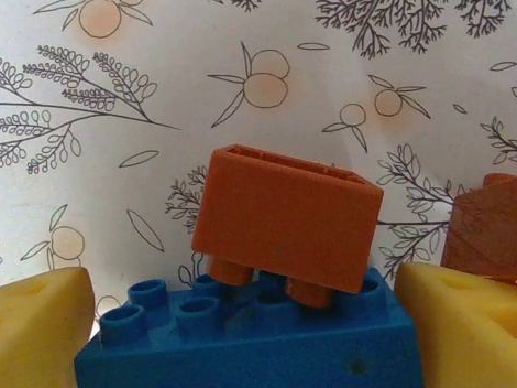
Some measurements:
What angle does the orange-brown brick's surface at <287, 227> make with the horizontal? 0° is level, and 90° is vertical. 3 degrees
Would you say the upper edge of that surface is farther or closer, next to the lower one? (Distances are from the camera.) closer
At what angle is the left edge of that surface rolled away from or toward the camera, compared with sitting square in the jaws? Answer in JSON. {"direction": "away", "degrees": 7}
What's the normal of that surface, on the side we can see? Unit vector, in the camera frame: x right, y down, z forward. x=-0.08, y=0.11, z=-0.99
